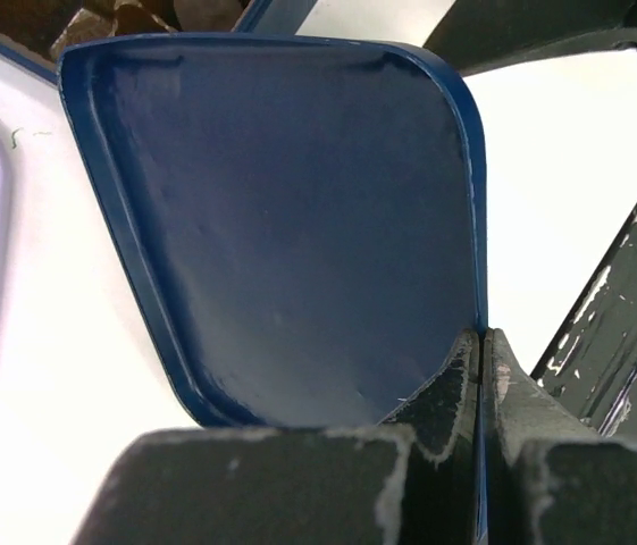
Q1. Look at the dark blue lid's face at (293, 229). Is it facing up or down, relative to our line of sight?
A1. down

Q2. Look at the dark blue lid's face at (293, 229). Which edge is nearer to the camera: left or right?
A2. right

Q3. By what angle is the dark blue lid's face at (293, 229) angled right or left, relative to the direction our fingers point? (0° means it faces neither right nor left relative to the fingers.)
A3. 21 degrees left

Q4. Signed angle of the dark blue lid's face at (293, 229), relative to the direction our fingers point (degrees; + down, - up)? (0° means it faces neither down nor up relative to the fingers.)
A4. -28

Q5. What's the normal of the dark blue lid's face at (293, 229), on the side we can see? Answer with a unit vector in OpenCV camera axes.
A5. [-0.59, 0.37, -0.72]

